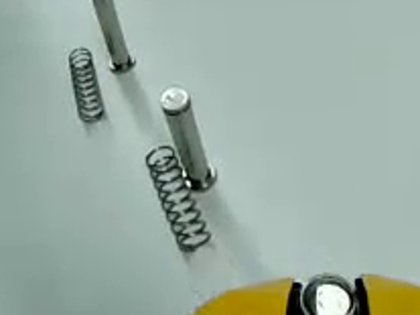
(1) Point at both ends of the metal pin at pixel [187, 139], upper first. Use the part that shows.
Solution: [170, 88] and [205, 190]
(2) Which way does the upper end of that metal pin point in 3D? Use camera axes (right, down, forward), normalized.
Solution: (-0.16, -0.56, -0.81)
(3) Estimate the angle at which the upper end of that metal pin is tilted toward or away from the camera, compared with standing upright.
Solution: 1° away.
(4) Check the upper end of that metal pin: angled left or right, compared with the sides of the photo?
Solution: Left.
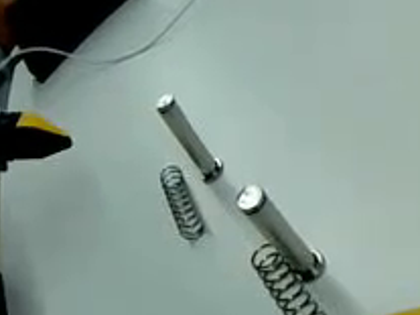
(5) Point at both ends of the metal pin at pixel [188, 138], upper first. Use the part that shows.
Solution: [160, 98] and [217, 176]
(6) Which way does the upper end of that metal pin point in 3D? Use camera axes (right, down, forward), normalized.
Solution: (-0.50, -0.62, -0.60)
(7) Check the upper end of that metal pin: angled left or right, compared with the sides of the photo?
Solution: Left.
